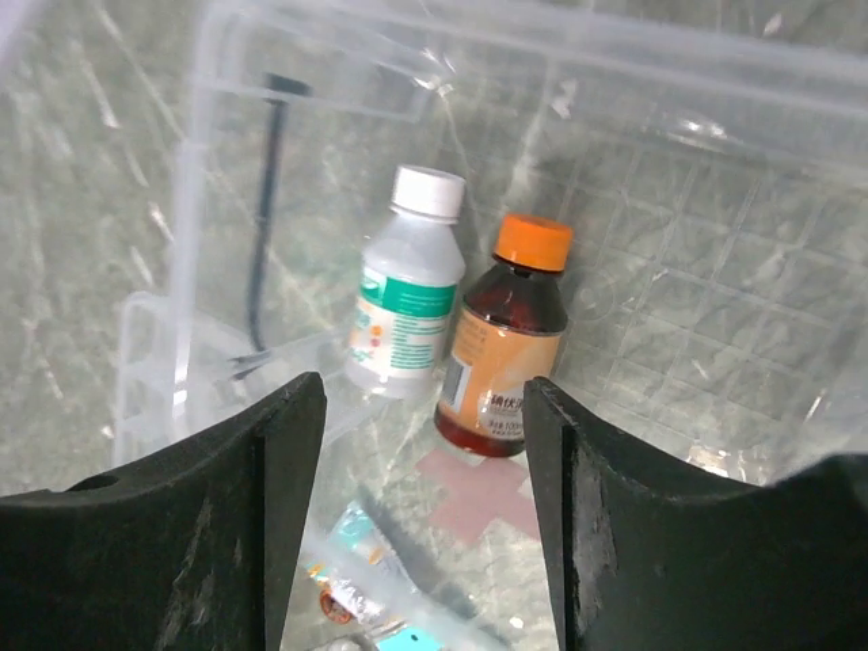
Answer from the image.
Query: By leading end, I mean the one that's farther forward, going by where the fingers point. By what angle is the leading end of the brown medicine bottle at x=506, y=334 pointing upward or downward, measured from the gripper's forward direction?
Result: Up by 44°
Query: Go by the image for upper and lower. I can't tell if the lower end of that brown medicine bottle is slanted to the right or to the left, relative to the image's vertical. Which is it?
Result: Left
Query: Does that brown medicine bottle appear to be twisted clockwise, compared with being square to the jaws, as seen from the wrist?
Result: Yes
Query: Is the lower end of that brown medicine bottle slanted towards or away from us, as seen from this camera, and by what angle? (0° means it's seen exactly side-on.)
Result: Away by 4°
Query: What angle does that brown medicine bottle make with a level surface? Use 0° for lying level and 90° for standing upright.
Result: 16°
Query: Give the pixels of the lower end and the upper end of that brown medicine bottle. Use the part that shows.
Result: x=472, y=451 and x=541, y=217
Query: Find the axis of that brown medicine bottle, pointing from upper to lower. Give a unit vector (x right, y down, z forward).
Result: x=-0.28, y=0.96, z=0.08
